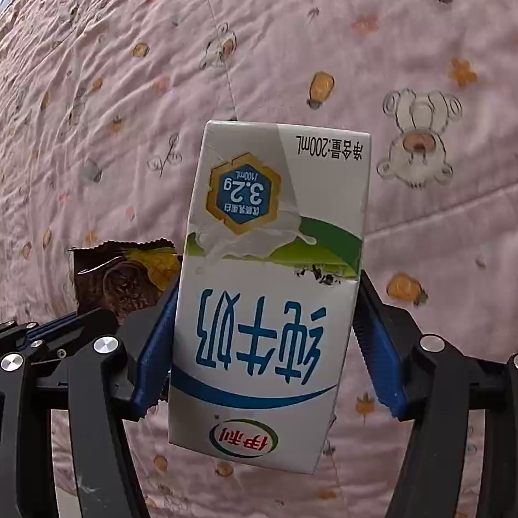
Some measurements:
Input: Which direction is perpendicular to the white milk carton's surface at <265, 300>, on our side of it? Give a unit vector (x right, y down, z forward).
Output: [-0.18, 0.01, -0.98]
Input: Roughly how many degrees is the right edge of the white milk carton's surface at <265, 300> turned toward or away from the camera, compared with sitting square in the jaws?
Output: toward by 10°
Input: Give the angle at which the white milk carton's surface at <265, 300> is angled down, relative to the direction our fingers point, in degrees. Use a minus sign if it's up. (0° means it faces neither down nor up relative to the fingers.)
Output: -25
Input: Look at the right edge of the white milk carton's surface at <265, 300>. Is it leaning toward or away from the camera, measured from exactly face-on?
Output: toward
